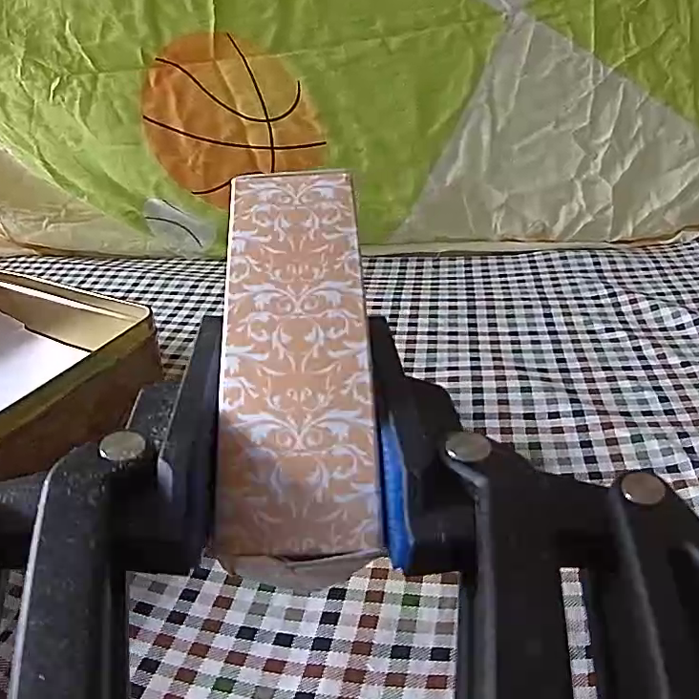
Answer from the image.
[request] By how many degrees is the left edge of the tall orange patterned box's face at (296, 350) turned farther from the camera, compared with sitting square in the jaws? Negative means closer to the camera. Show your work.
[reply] Normal (right, down, forward): (0.00, -0.45, -0.89)
Line between the fingertips: (0.99, -0.01, 0.11)
Result: 5
